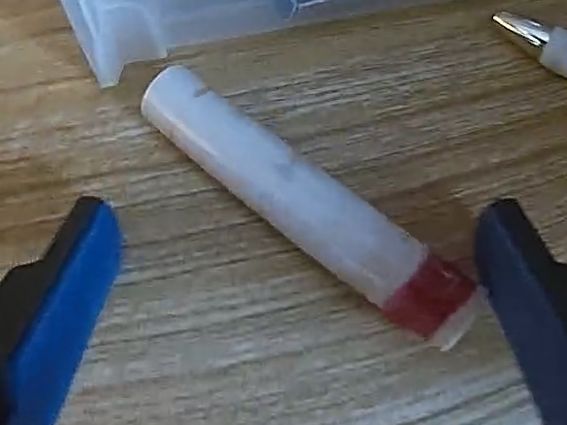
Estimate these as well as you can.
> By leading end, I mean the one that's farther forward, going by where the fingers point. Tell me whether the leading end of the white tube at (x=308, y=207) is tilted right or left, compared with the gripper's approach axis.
left
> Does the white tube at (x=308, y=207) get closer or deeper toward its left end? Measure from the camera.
deeper
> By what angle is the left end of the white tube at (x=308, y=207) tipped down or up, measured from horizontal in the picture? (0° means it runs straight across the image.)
up by 38°
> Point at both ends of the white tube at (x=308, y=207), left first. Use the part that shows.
(x=152, y=81) and (x=469, y=325)
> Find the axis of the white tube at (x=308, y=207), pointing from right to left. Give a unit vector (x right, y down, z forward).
(-0.76, -0.61, 0.24)
